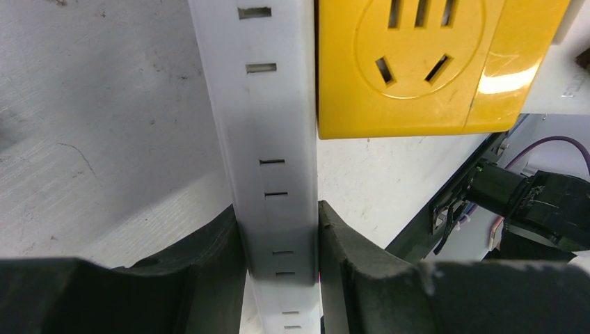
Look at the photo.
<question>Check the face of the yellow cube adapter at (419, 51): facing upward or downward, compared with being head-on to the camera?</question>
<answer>down</answer>
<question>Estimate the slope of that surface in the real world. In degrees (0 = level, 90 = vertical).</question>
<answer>39°</answer>
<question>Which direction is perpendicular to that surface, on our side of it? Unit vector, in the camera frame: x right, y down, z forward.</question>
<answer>x=-0.03, y=0.53, z=-0.85</answer>
